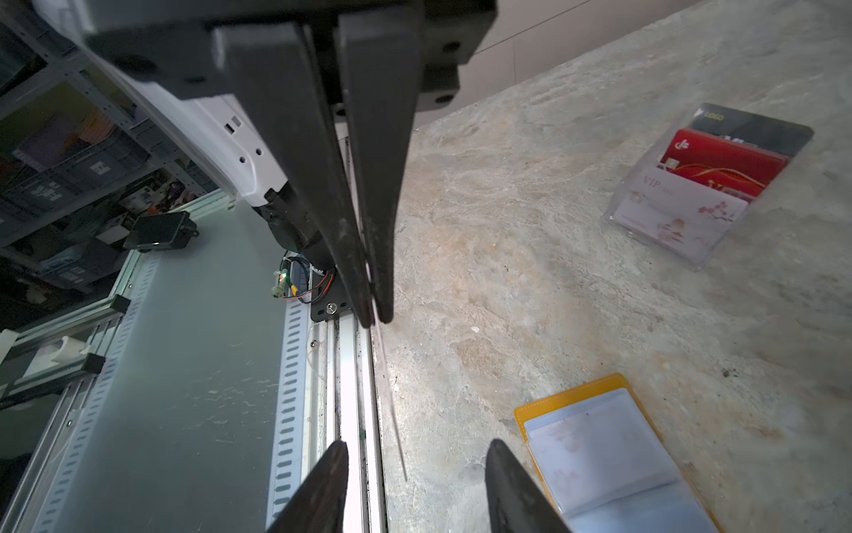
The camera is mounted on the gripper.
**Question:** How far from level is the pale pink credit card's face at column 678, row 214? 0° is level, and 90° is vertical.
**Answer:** 46°

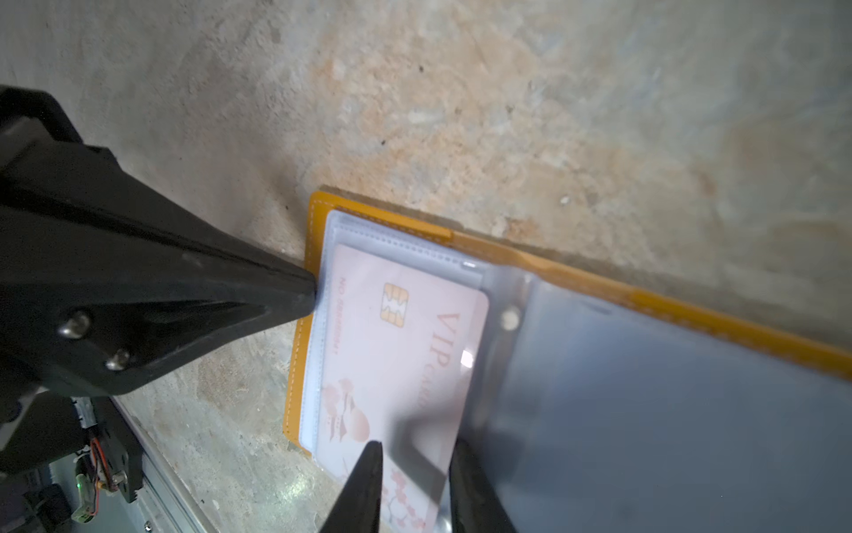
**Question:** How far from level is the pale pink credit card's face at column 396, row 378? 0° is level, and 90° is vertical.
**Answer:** 3°

